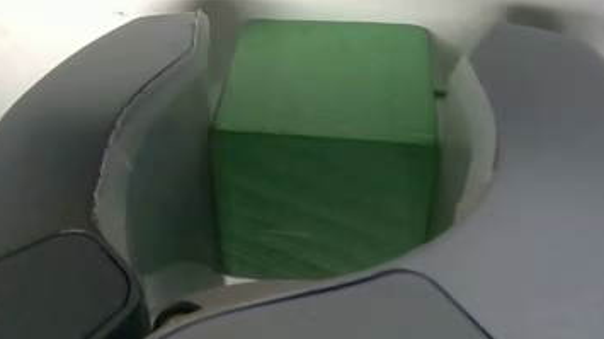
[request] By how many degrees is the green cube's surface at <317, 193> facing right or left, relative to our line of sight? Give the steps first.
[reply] Normal (right, down, forward): (-0.09, 0.57, -0.82)
Result: left by 5 degrees
